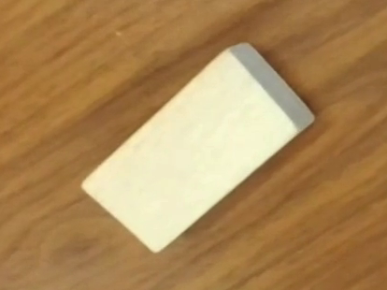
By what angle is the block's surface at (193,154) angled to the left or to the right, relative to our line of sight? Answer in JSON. {"direction": "left", "degrees": 24}
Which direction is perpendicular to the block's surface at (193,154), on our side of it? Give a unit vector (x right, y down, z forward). x=-0.39, y=0.31, z=-0.87
